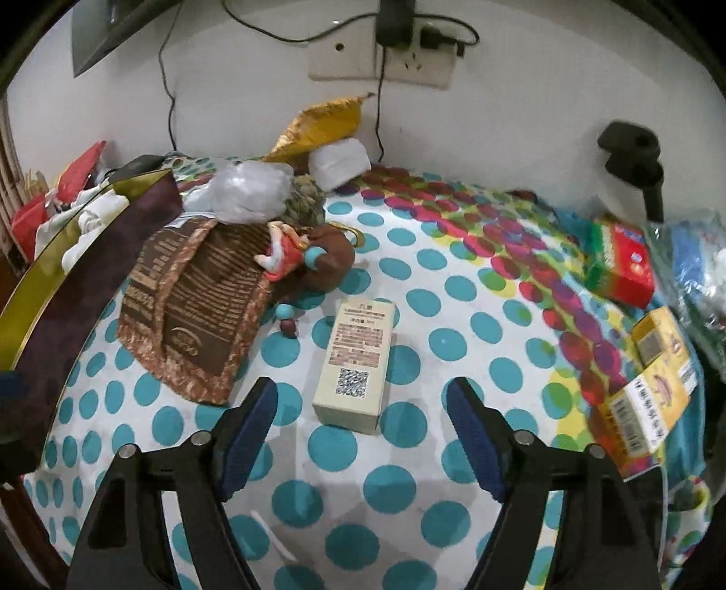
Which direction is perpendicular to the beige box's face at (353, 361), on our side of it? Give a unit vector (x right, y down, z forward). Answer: (0.02, -0.66, -0.75)
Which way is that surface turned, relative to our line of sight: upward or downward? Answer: up
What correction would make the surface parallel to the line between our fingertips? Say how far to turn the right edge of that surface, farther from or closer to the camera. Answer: turn it closer to the camera by 1 degree
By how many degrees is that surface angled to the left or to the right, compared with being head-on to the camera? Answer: 0 degrees
